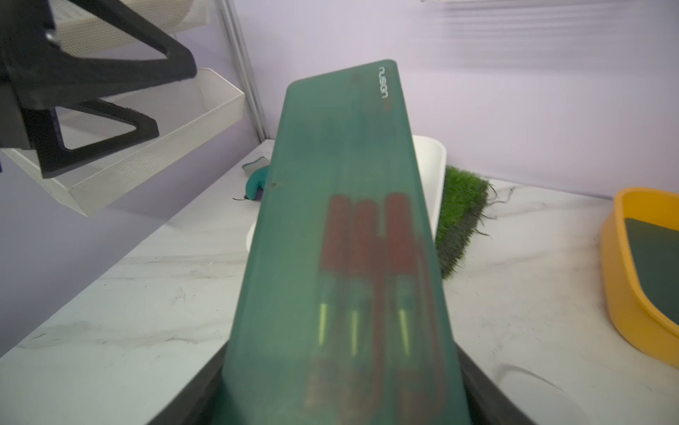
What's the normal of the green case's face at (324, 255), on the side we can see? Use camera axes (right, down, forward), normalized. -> [-0.20, -0.56, -0.81]
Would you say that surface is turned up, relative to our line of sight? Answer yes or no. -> yes
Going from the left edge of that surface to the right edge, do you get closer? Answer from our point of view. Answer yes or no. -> yes
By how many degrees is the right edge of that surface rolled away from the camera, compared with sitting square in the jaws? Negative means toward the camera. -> -12
